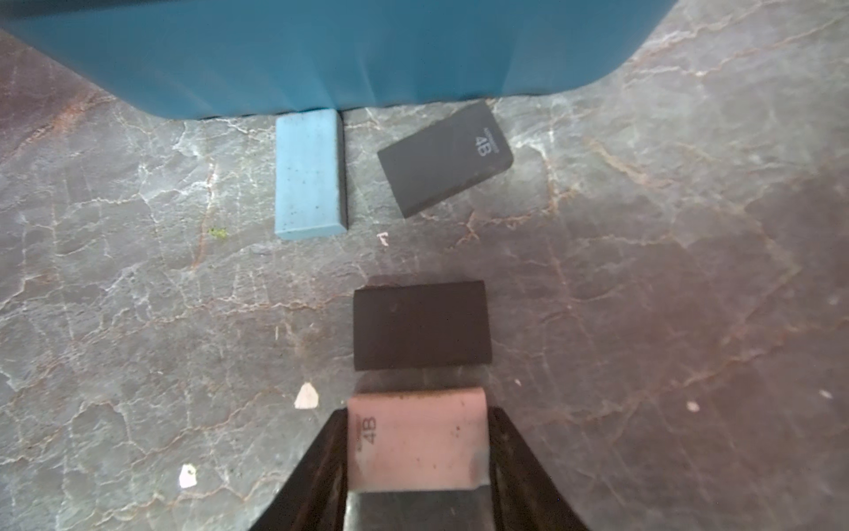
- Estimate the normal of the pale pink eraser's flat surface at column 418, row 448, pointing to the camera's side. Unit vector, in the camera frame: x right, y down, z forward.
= (-0.03, -0.16, -0.99)
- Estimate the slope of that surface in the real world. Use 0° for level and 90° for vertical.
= 3°
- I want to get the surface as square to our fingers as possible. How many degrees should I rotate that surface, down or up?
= turn it down by 37°
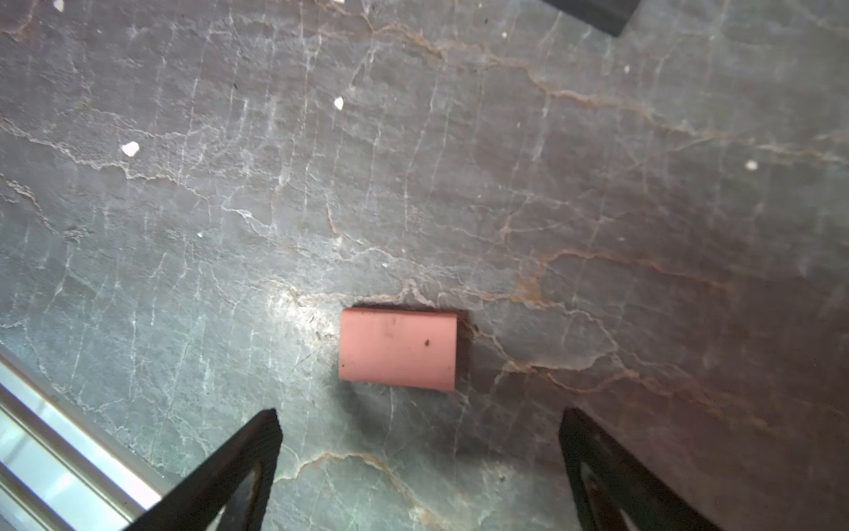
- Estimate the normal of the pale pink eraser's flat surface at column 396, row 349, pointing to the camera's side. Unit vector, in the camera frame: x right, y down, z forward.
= (-0.12, -0.02, -0.99)
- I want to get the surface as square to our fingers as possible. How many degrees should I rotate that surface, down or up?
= turn it down by 28°
